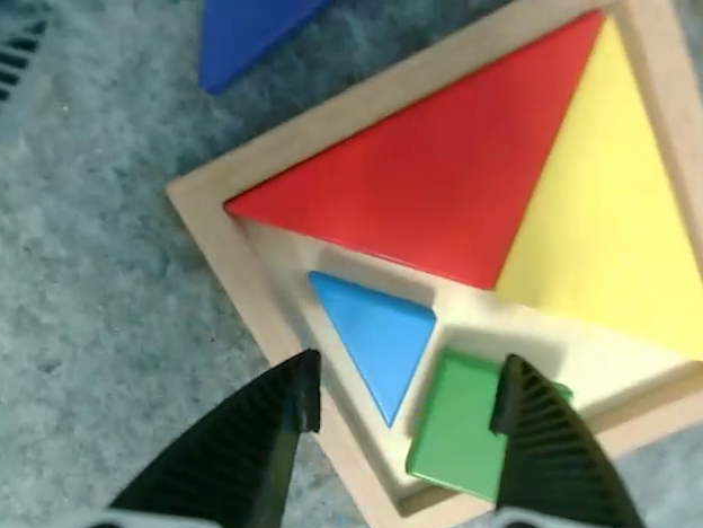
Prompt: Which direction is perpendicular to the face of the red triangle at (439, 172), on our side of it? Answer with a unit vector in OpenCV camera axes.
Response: (0.03, 0.24, -0.97)

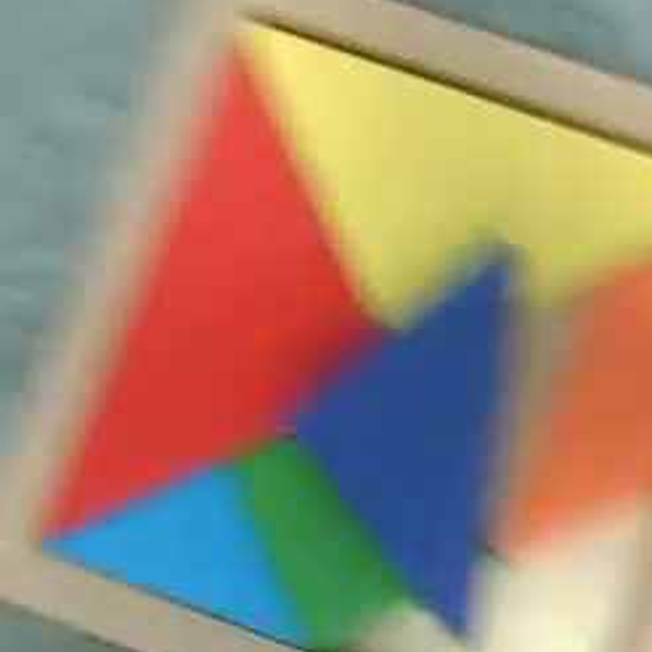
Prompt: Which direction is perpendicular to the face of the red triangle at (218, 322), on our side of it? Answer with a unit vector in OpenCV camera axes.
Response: (-0.46, -0.23, -0.86)

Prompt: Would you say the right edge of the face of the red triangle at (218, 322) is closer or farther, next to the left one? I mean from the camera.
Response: Closer

